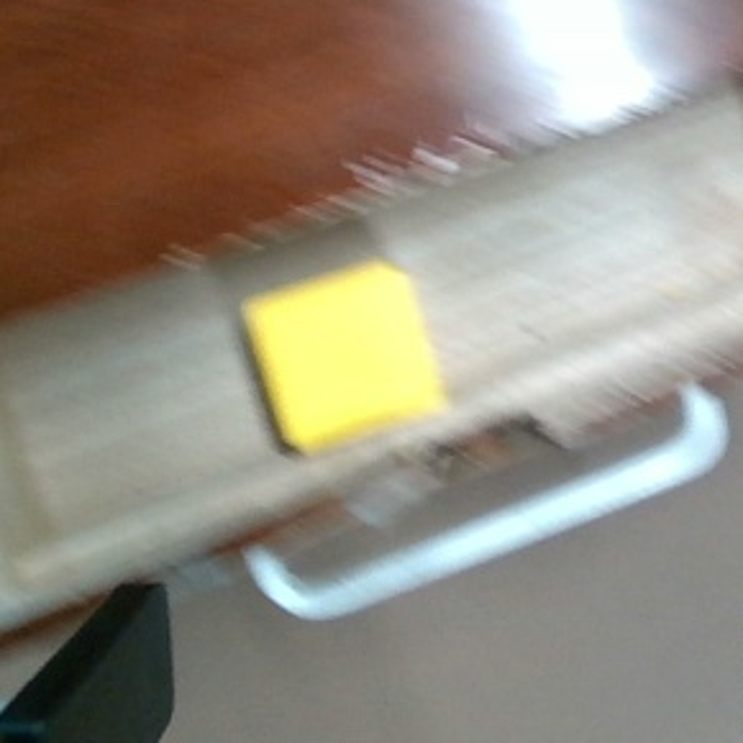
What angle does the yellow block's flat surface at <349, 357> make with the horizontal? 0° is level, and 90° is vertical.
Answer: 3°
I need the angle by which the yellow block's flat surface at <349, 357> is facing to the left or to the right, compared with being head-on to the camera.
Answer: 2° left
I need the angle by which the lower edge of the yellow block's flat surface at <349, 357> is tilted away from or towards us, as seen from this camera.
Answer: 1° away
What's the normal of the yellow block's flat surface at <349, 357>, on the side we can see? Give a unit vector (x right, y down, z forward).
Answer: (-0.02, 0.02, -1.00)
